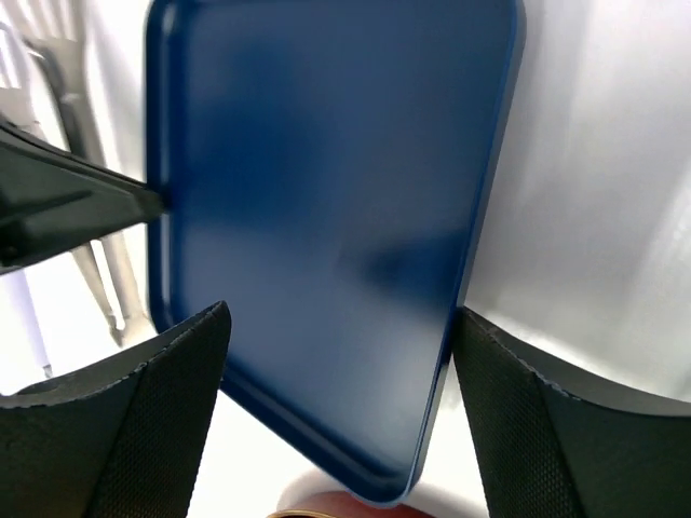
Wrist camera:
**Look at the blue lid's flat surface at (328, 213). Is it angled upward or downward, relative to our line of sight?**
Downward.

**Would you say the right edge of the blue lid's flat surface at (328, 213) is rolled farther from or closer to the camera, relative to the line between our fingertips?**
Closer to the camera.

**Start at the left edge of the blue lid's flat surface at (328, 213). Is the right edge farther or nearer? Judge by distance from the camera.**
Nearer.

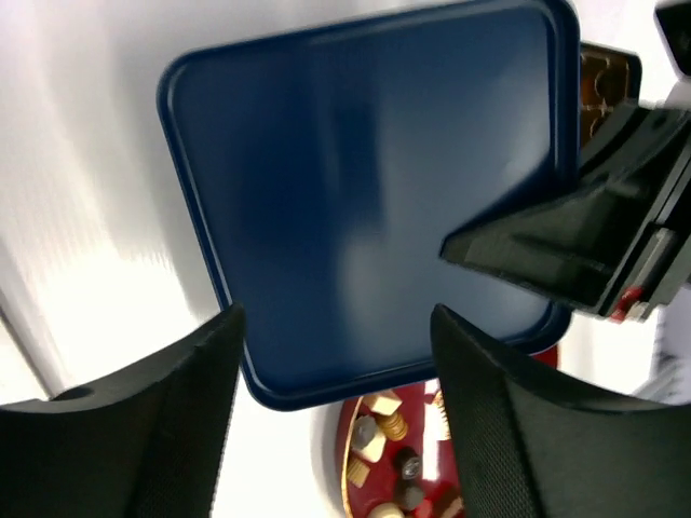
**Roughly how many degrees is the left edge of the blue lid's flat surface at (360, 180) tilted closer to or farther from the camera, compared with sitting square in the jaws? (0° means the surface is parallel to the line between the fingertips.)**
Closer to the camera by 6 degrees.

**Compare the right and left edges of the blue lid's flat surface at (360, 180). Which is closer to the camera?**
The left edge.

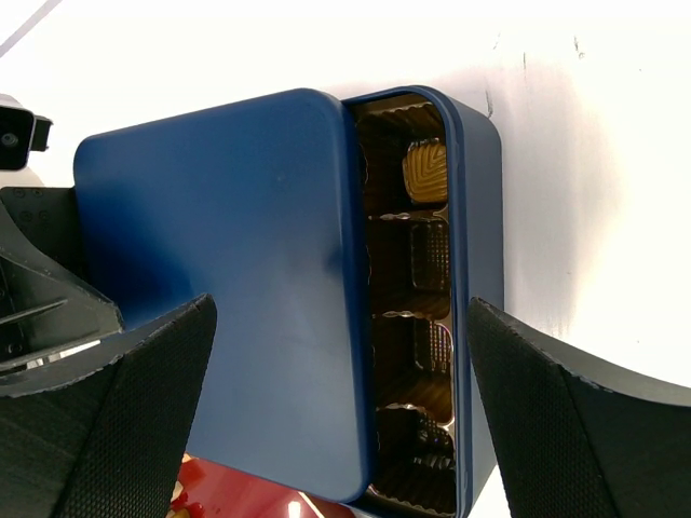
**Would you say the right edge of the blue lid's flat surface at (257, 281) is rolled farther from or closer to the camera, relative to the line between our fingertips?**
Closer to the camera.

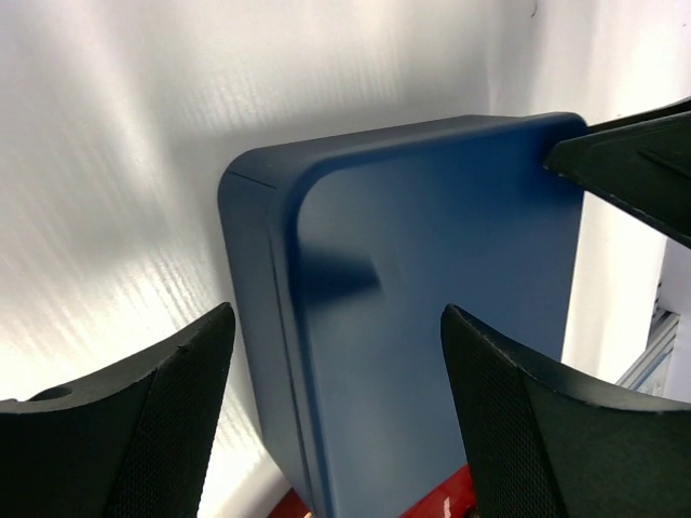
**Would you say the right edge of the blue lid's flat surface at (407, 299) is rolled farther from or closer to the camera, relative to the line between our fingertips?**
Farther from the camera.

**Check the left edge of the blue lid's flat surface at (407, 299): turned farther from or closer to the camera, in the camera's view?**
Closer to the camera.

